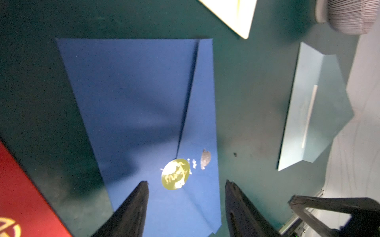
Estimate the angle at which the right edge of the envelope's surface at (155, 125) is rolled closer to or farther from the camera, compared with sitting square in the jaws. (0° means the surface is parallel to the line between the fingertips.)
32° farther from the camera
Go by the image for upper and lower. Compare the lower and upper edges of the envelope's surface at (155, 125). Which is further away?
The lower edge
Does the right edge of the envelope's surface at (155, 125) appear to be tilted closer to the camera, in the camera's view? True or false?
False
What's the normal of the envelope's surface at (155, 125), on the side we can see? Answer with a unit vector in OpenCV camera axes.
x=0.54, y=0.20, z=-0.82
